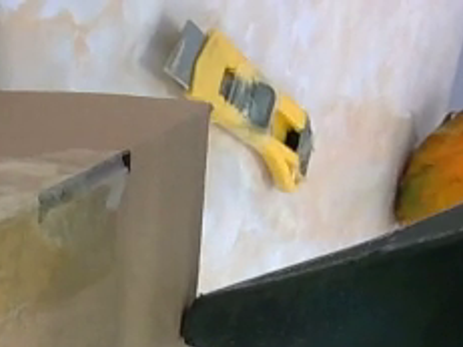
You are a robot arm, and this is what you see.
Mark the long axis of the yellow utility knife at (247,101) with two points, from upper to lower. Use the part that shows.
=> (178,32) and (314,169)
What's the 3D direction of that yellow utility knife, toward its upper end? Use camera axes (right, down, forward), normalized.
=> [-0.34, -0.26, -0.91]
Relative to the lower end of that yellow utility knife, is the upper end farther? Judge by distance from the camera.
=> no
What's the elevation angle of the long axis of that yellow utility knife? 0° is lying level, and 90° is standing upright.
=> 0°
